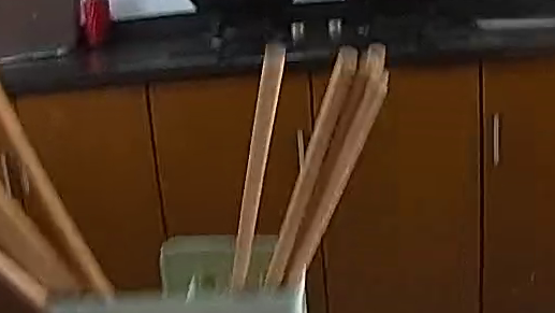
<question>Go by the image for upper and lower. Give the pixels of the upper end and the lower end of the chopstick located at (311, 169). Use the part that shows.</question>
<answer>(354, 48) and (270, 290)</answer>
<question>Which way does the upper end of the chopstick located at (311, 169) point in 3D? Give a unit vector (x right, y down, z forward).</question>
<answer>[0.26, -0.82, -0.51]</answer>
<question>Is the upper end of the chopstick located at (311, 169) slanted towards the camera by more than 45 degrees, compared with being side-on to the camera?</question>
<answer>No.</answer>
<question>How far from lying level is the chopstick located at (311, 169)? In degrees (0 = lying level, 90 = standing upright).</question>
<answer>63 degrees.</answer>
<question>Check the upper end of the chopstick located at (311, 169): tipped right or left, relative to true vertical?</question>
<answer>Right.</answer>
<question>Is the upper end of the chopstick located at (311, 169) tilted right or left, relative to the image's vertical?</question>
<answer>Right.</answer>
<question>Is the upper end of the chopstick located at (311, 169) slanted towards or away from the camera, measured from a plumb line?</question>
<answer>Towards the camera.</answer>
